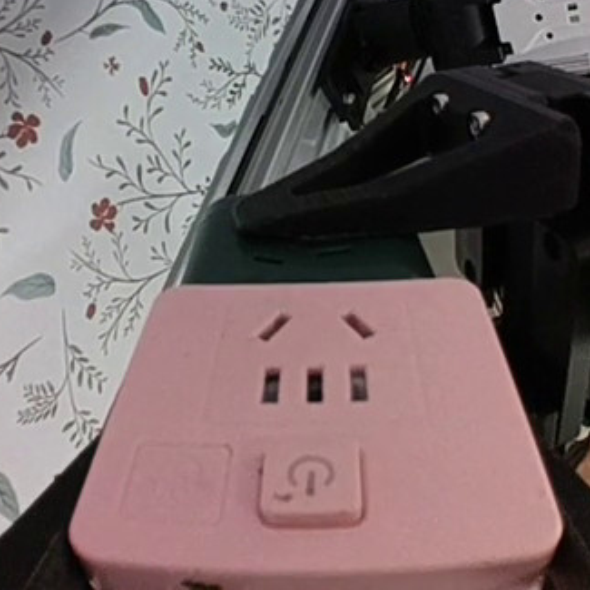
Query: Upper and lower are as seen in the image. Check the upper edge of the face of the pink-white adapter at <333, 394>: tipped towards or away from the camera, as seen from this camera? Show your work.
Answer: Normal (right, down, forward): (0.00, -0.76, -0.65)
Result: away
